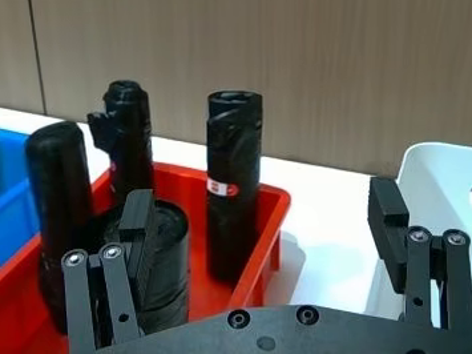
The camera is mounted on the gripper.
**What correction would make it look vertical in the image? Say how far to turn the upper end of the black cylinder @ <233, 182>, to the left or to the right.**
turn it to the left by 3°

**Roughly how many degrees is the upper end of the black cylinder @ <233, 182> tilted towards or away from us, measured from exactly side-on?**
towards us by 27°

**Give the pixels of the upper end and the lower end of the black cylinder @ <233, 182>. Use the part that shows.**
<237, 91> and <228, 282>

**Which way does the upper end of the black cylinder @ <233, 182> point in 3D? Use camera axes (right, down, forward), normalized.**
(0.04, -0.90, -0.43)

